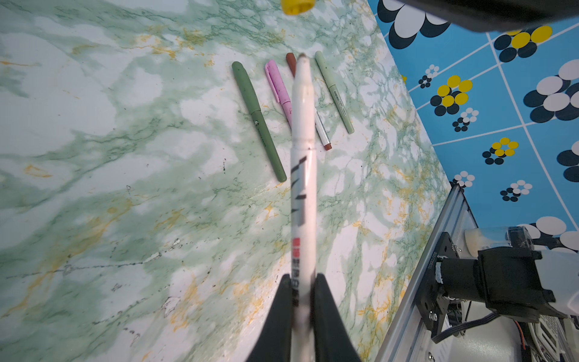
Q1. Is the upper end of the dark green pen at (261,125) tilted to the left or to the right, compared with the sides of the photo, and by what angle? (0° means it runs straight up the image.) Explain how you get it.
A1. Ends: upper (235,61); lower (283,181)
Result: left by 22 deg

